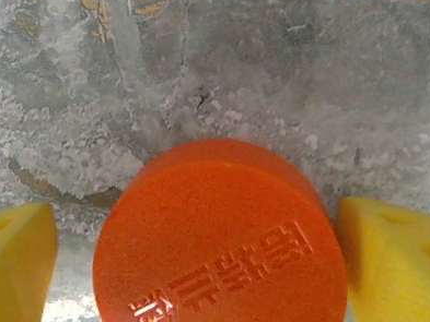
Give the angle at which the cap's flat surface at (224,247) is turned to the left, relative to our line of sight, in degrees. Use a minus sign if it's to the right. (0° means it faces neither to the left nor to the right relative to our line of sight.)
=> 2
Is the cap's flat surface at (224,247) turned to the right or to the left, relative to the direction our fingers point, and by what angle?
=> To the left by 6 degrees.
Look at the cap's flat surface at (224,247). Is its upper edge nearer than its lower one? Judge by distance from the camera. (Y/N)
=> Y
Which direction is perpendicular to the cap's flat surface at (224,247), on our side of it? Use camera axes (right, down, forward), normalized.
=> (-0.05, 0.30, -0.95)
